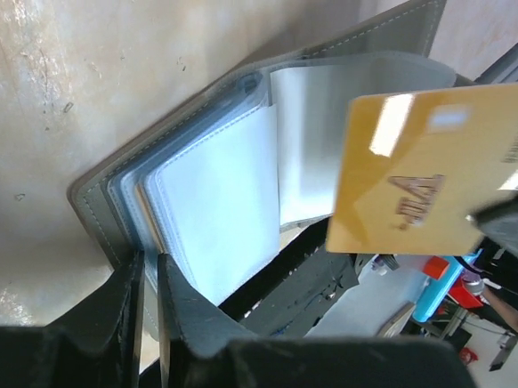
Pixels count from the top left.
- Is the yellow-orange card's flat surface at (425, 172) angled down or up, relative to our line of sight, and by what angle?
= Down by 45°.
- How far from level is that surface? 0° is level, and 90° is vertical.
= 50°.
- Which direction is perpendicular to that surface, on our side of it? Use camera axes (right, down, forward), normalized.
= (0.02, 0.71, -0.70)
